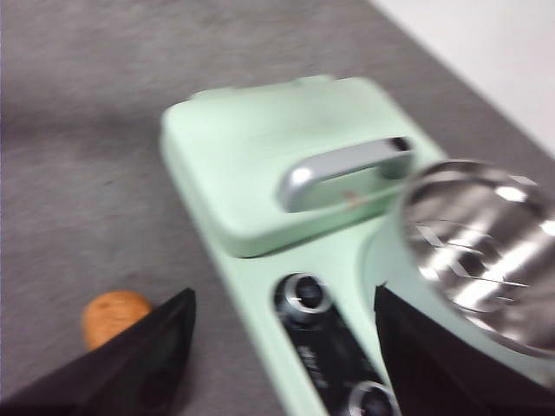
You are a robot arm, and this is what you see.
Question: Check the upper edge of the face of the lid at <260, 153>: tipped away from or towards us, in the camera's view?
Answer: away from us

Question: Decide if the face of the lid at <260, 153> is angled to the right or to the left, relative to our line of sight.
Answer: to the right

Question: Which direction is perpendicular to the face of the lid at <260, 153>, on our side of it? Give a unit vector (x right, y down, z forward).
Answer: [0.18, -0.61, -0.78]

